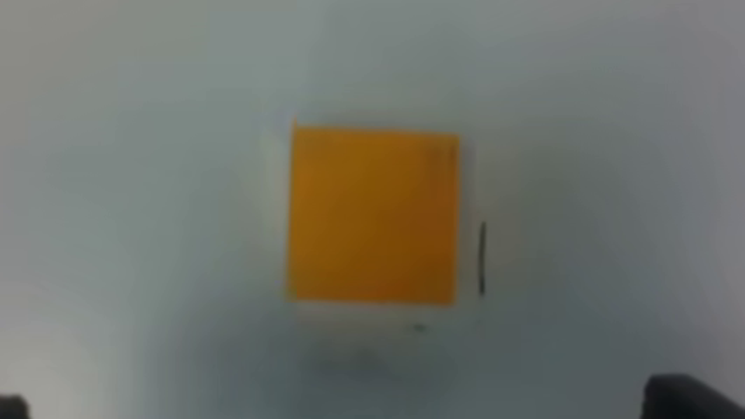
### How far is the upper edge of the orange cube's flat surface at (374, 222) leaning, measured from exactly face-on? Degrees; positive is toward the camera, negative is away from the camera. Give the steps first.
Normal (right, down, forward): (0.14, -0.09, -0.99)
Result: -4

